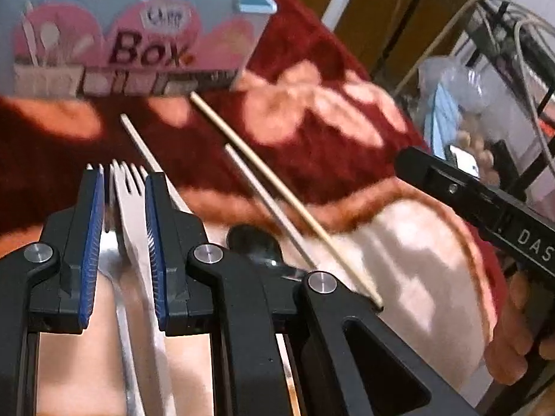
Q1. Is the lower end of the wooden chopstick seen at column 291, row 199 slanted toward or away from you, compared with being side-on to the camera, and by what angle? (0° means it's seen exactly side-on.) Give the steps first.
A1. Ends: lower column 384, row 307; upper column 191, row 92
Axis, upper to lower (right, down, forward): [0.67, 0.74, -0.07]
Result: toward me by 4 deg

